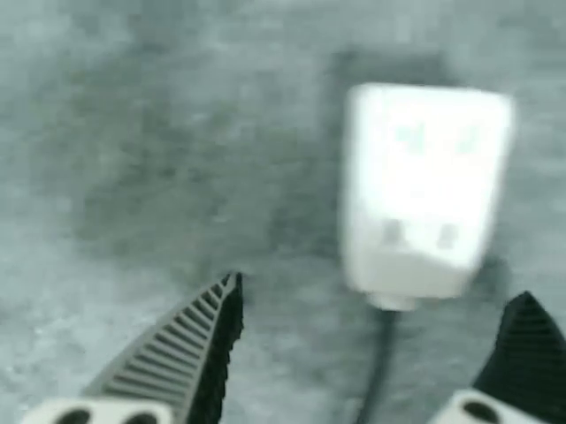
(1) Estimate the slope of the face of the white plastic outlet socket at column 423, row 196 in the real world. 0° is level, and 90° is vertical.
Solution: 3°.
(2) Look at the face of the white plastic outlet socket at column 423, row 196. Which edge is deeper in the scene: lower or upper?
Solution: The lower edge.
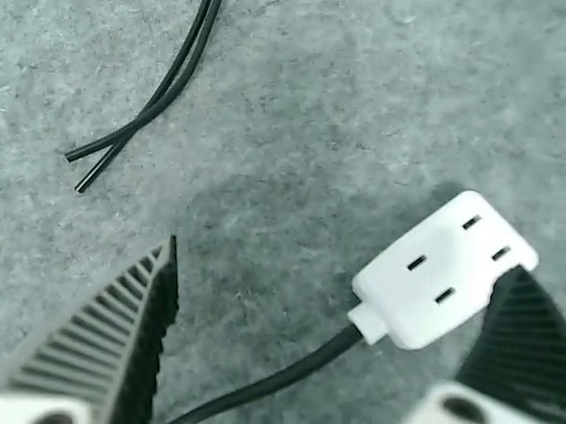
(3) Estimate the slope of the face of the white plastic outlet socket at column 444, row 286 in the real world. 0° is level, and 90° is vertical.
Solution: 4°.
